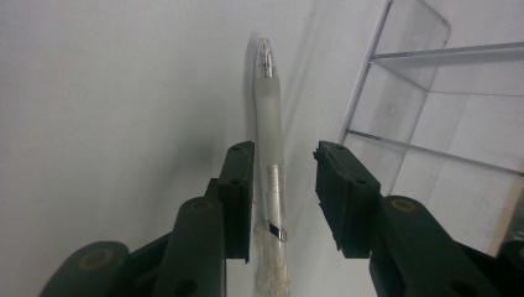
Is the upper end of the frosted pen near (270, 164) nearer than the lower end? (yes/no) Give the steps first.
Ends: upper (265, 38); lower (276, 296)
Axis, lower to upper (right, down, forward): (-0.05, -0.96, -0.28)
Result: yes
